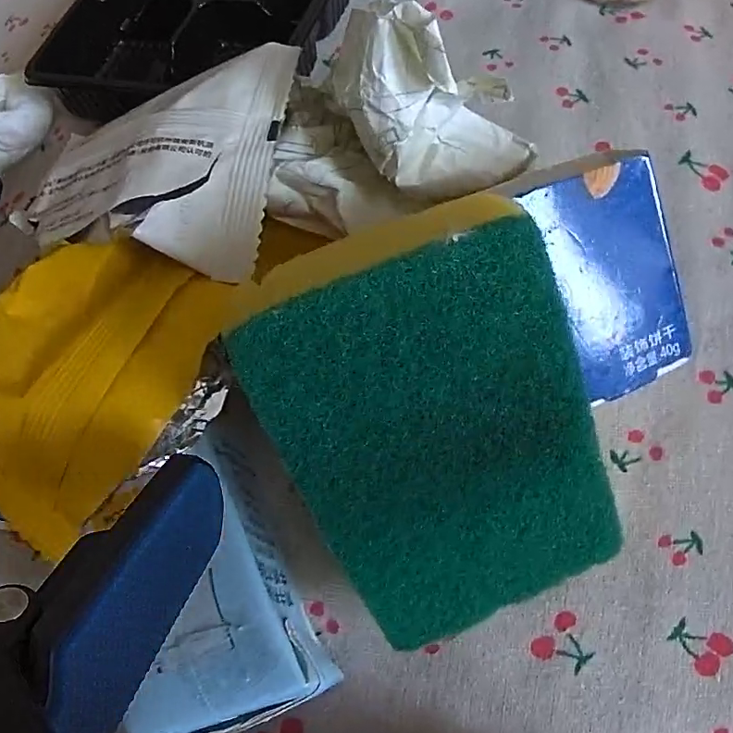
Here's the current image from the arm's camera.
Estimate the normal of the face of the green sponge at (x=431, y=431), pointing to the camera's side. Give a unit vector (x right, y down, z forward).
x=0.11, y=0.39, z=-0.91
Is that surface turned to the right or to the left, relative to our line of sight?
to the right
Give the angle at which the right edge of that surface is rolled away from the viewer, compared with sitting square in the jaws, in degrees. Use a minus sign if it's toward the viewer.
18
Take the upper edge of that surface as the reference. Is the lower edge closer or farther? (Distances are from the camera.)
farther
